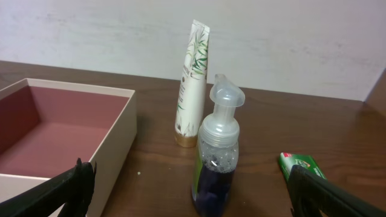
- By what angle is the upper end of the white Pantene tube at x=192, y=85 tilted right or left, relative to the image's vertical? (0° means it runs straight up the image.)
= right by 7°
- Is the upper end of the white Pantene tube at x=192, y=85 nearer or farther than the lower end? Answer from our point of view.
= nearer
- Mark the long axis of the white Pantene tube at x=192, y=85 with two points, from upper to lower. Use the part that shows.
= x=201, y=21 and x=185, y=146
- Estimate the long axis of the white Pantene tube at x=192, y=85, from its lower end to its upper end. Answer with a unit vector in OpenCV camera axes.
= (0.12, -0.88, -0.46)
